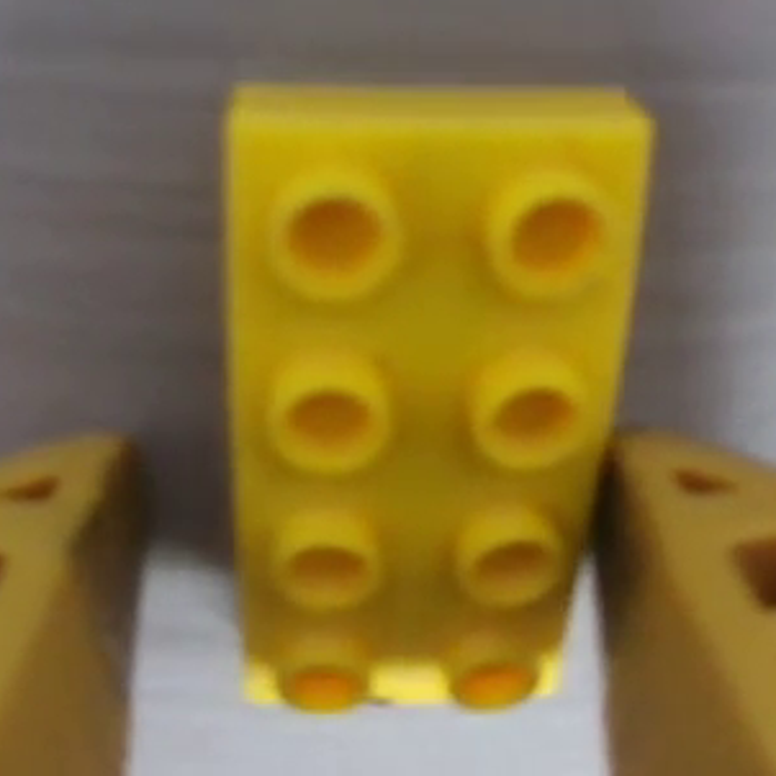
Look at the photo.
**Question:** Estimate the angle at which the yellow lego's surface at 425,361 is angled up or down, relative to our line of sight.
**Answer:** down by 29°

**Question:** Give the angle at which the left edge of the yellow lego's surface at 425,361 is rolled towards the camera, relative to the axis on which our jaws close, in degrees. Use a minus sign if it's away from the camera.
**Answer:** 0

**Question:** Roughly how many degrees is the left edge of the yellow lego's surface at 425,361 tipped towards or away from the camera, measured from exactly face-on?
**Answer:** towards the camera by 5°

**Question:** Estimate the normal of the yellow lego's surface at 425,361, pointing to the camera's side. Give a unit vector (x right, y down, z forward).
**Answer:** (0.04, 0.50, -0.87)

